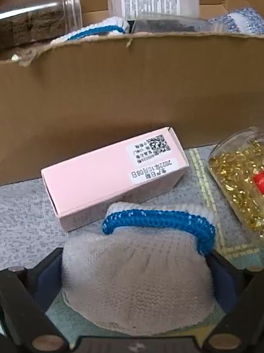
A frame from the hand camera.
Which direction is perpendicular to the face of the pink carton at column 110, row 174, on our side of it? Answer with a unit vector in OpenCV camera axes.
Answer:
(0.14, -0.30, -0.94)
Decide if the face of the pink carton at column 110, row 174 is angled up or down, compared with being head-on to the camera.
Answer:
up
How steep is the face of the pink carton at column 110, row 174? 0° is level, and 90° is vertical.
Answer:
14°
